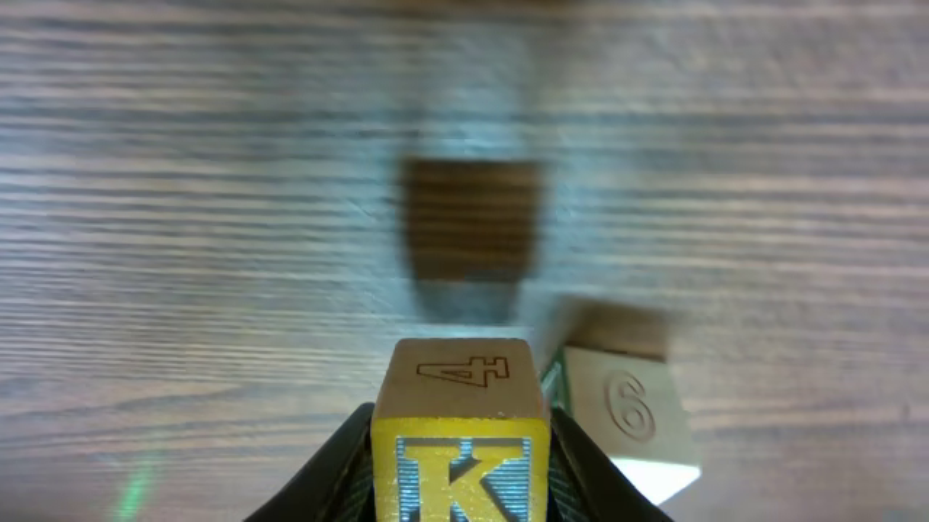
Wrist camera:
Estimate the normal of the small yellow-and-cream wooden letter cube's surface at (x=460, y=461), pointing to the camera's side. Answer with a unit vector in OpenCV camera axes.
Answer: [0.01, 0.25, -0.97]
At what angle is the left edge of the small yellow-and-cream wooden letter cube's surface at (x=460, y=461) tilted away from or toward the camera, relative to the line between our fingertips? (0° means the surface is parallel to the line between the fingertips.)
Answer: Toward by 1 deg
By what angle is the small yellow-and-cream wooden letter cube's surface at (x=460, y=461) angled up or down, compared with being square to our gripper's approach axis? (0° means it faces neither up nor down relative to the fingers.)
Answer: Up by 10 deg
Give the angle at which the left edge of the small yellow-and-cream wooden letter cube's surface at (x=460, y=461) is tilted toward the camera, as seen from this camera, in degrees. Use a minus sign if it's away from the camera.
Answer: 0
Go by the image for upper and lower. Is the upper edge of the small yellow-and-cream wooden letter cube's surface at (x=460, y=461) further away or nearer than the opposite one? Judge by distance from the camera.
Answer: Nearer
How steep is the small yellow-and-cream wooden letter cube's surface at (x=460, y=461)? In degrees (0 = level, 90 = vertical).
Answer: 30 deg
